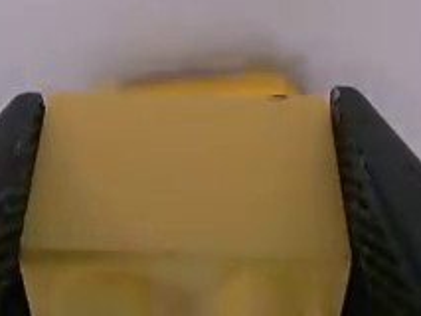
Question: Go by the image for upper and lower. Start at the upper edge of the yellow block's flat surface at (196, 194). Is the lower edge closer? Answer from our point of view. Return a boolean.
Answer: true

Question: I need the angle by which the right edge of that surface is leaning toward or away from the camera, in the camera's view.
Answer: toward by 1 degree

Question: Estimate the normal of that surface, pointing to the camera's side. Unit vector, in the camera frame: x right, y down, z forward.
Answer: x=0.00, y=-0.33, z=-0.95

